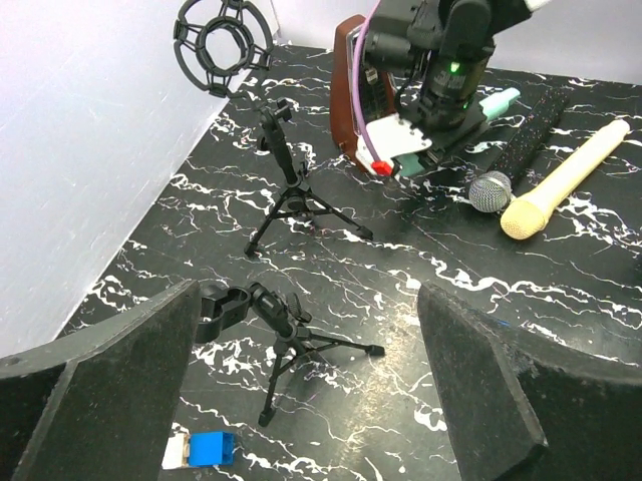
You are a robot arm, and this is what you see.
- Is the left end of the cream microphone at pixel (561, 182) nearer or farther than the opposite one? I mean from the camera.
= nearer
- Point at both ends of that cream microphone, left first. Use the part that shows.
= (508, 234) and (624, 121)
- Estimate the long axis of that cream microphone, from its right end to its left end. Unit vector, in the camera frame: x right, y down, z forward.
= (-0.75, 0.59, -0.31)
